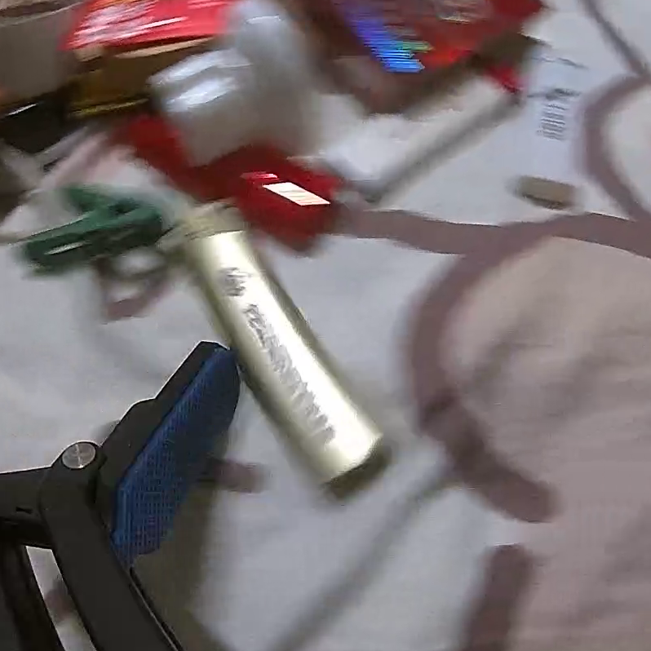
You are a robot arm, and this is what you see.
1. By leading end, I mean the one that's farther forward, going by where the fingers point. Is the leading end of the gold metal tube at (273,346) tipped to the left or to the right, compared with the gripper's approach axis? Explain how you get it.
Ends: upper (195,204); lower (365,480)
Axis, lower to upper (right, down, forward): [-0.52, -0.77, 0.37]
Fingers: [0.23, -0.48, 0.85]
Result: to the left
